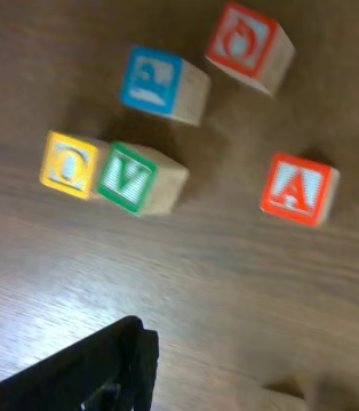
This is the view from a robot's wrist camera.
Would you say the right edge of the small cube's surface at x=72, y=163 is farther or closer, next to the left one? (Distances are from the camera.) Closer.
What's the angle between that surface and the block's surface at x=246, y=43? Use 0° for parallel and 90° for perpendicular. 1°.
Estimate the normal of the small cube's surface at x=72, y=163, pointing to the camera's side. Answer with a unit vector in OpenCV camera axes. (-0.51, 0.04, -0.86)
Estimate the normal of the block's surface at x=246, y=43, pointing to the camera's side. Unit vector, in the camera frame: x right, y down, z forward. (-0.50, 0.05, -0.87)
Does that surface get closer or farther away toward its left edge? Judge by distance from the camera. Farther away.
